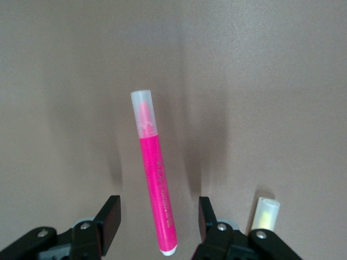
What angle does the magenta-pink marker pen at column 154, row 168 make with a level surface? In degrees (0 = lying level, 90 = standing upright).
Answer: 3 degrees.
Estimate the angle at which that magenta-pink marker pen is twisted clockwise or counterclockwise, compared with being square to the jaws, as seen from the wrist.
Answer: Counterclockwise by 9 degrees.
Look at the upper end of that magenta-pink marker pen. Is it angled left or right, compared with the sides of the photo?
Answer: Left.
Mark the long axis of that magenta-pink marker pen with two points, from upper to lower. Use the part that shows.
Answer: column 141, row 90 and column 170, row 255
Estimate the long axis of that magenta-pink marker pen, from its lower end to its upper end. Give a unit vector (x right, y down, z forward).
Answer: (-0.17, -0.99, -0.02)
